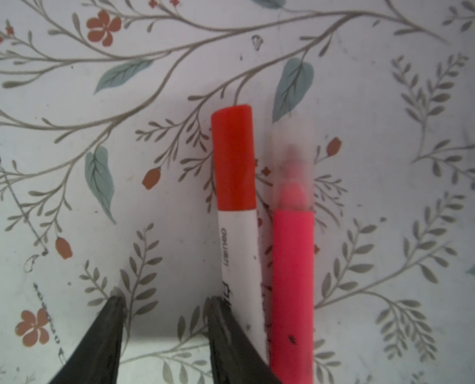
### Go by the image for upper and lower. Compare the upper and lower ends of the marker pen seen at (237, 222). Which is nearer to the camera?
upper

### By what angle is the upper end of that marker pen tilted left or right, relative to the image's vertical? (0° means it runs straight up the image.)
5 degrees left

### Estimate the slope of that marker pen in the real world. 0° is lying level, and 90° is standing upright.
2 degrees

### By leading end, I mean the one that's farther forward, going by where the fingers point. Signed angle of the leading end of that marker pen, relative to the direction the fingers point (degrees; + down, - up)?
-65

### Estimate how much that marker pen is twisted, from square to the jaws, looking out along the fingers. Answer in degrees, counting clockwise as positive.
-7

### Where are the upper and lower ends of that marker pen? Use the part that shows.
(226, 107) and (250, 359)

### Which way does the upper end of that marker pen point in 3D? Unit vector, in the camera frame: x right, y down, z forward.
x=-0.09, y=-0.99, z=-0.09

